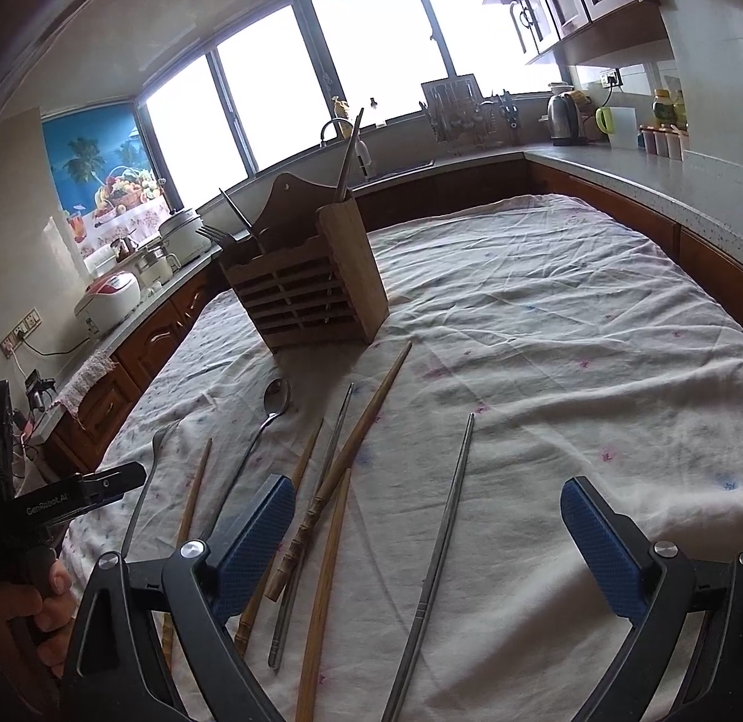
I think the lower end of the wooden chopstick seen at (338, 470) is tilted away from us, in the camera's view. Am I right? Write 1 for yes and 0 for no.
0
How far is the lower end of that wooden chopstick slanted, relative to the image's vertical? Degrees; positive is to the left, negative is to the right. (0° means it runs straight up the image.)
29
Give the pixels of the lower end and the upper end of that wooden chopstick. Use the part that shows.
(270, 598) and (411, 342)
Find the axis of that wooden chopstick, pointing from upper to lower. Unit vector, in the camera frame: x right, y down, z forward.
x=-0.42, y=0.63, z=-0.66
